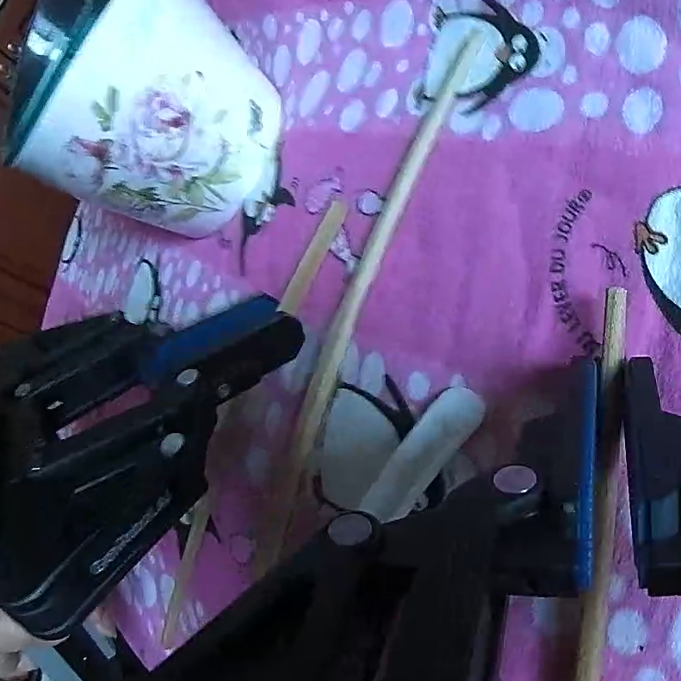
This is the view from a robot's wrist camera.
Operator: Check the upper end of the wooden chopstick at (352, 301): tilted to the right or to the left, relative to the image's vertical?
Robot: Right
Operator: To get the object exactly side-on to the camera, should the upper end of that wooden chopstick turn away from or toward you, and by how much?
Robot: Turn it 3 deg away from me
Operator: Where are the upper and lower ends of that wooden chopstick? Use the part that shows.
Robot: (481, 35) and (267, 579)
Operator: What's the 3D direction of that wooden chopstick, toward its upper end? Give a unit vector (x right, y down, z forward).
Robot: [0.37, -0.92, -0.11]
